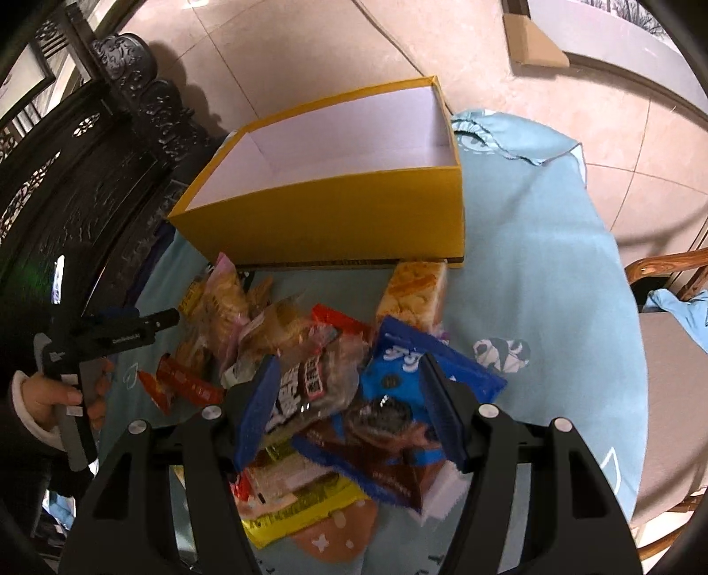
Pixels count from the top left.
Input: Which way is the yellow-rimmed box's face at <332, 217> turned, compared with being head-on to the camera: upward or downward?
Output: down
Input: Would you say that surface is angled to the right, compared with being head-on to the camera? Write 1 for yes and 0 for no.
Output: 0
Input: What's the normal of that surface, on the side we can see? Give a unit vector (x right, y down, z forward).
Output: [-0.19, 0.87, -0.46]
